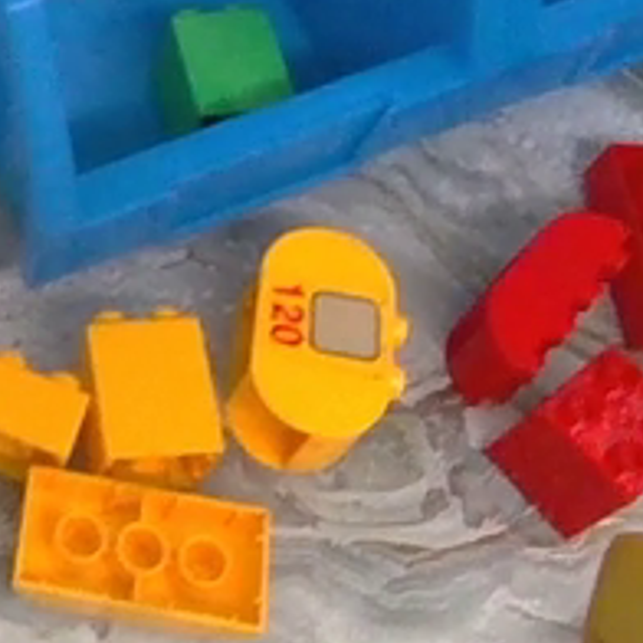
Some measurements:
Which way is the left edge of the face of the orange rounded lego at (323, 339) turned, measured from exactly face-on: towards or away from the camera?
Towards
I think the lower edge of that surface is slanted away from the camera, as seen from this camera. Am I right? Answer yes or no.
No
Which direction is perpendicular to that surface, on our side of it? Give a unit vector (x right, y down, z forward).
(0.27, -0.42, -0.87)
